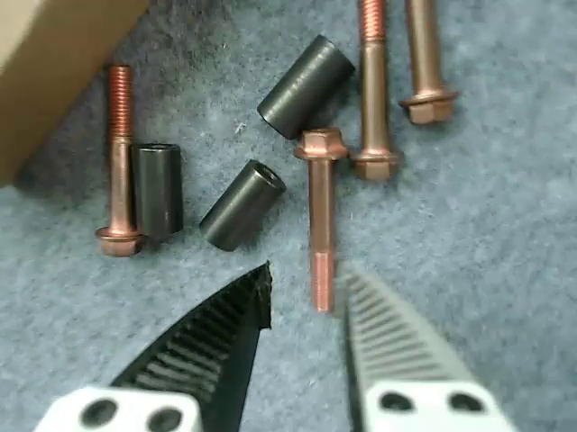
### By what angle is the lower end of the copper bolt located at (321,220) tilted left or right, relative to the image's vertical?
1° right

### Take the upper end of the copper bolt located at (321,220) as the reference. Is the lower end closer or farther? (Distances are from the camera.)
farther

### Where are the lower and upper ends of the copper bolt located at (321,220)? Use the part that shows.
(323,311) and (320,129)

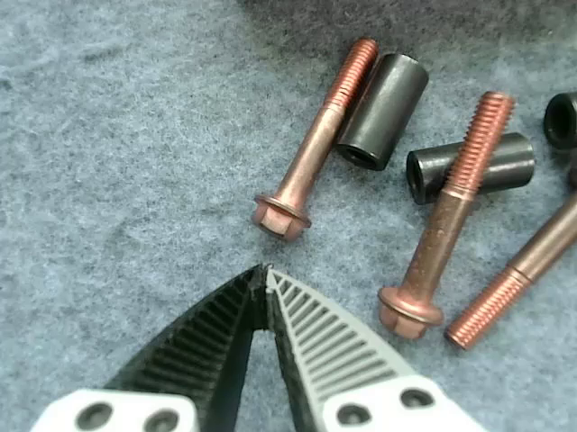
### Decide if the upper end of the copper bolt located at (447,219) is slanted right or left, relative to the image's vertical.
right

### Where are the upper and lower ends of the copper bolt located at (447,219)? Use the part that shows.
(500,93) and (398,334)

